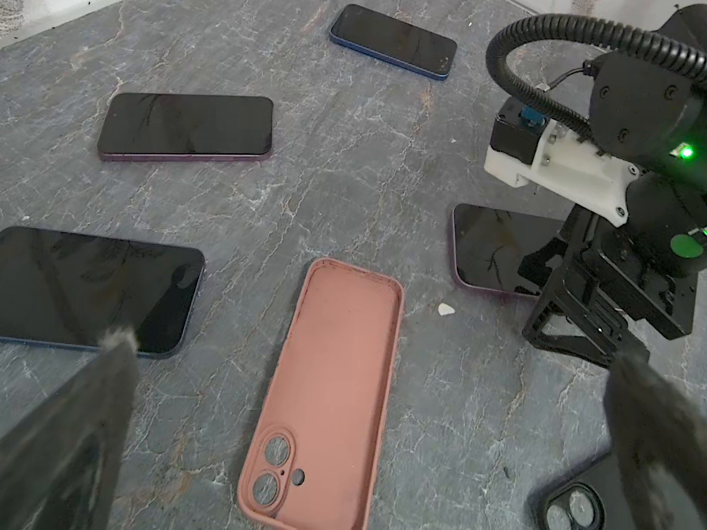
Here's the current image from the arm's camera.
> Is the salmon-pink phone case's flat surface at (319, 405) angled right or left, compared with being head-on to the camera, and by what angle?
Right by 3°
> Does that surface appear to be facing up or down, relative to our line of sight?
Up
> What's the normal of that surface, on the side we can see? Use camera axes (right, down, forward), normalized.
x=0.10, y=-0.48, z=-0.87
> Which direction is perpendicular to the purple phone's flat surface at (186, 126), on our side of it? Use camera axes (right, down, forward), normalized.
x=0.14, y=-0.46, z=-0.88
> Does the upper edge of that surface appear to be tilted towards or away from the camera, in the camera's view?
Away from the camera
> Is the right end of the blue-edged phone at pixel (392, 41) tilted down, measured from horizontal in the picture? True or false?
True
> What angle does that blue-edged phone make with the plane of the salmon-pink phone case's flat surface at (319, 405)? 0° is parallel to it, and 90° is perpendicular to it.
2°
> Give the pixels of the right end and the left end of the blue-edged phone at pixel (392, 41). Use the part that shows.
(451, 63) and (333, 18)
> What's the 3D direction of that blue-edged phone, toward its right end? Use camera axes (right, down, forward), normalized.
x=0.92, y=0.38, z=-0.06
